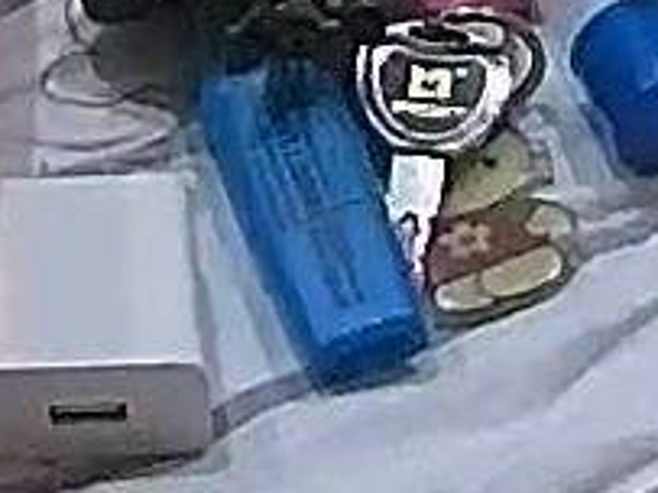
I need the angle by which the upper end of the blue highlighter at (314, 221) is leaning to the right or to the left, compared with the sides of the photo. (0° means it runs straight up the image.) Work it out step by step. Ends: upper (245, 58); lower (384, 383)
Result: left by 23 degrees
